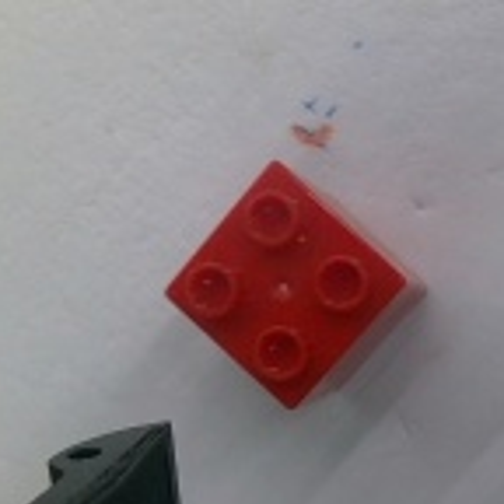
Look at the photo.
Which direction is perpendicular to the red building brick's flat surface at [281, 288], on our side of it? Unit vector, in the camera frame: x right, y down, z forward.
[-0.36, -0.06, -0.93]
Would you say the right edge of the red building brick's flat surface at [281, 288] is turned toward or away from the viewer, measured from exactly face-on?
Toward.
